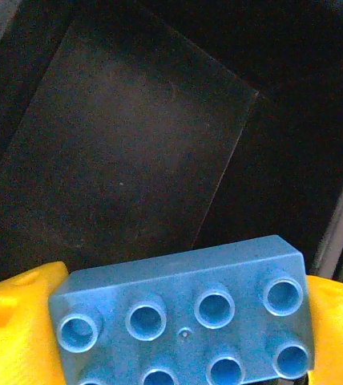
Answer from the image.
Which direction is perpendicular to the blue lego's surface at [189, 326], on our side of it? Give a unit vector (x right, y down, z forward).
(-0.01, -0.03, -1.00)
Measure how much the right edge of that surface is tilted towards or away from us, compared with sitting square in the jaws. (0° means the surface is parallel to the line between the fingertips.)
Away from us by 2°
